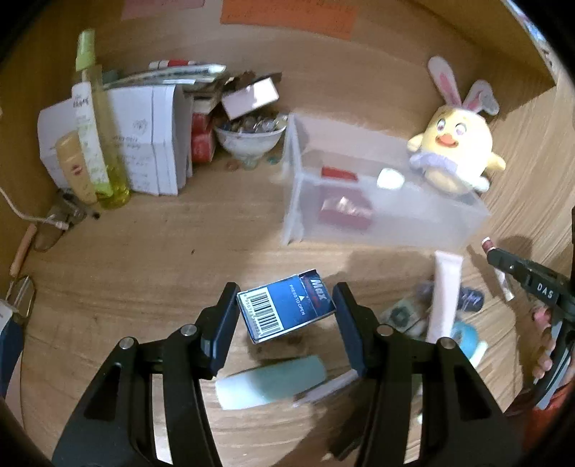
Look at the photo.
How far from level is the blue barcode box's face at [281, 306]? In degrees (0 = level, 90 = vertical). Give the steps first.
Normal (right, down, forward): (0.11, -0.58, -0.81)
Up: (0.13, -0.68, -0.72)
Result: 8°
